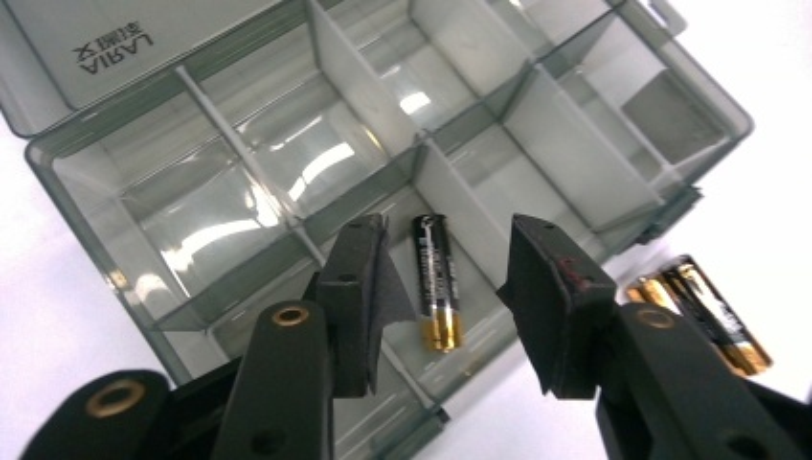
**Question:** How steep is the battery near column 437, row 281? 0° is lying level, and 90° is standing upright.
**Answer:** 1 deg.

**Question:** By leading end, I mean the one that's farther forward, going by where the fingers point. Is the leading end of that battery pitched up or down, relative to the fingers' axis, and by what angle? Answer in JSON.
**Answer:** {"direction": "up", "degrees": 62}

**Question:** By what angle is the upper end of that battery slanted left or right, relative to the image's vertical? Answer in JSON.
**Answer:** {"direction": "left", "degrees": 6}

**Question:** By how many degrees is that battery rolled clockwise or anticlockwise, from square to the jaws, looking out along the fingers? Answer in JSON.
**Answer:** {"direction": "anticlockwise", "degrees": 6}

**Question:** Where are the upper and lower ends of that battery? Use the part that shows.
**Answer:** column 430, row 214 and column 445, row 351

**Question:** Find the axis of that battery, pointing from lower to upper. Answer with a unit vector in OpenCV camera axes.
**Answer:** (-0.09, -0.98, 0.19)

